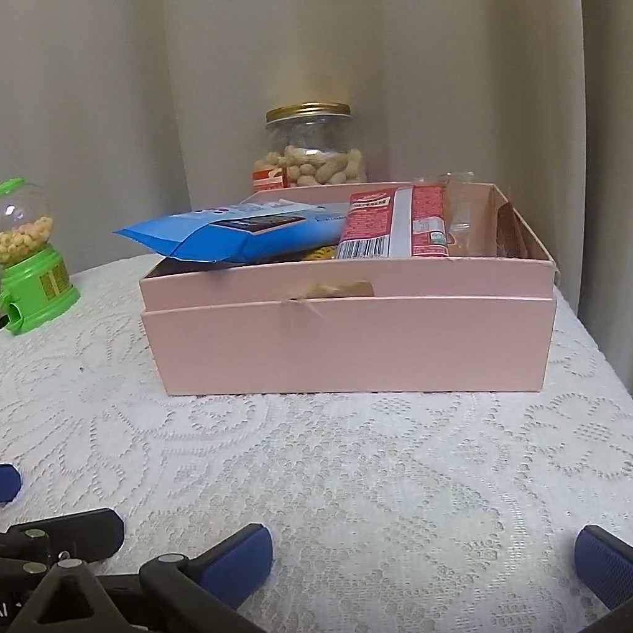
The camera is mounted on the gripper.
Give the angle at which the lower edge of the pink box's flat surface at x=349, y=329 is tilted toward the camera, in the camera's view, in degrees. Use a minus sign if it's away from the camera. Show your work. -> Normal (right, down, forward): [-0.21, 0.37, -0.91]
Result: -23
